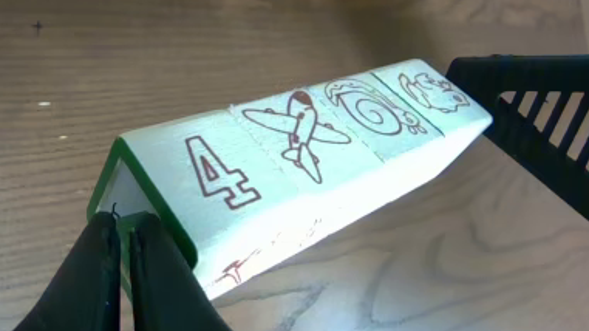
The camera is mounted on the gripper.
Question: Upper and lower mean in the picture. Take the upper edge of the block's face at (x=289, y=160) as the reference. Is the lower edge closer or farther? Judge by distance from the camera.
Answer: Closer.

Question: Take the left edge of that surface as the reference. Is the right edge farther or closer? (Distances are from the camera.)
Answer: Farther.

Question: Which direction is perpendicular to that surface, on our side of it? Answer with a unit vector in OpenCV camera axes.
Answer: x=0.49, y=-0.61, z=-0.63

